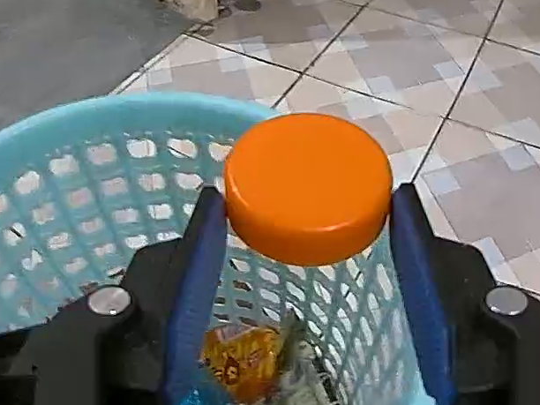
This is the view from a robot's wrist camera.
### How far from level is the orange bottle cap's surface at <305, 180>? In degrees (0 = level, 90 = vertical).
4 deg

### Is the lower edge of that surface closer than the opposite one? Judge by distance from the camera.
Yes

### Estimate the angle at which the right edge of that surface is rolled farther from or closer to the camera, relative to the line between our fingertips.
1 deg farther

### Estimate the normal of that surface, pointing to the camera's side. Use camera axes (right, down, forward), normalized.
(-0.03, -0.59, -0.81)

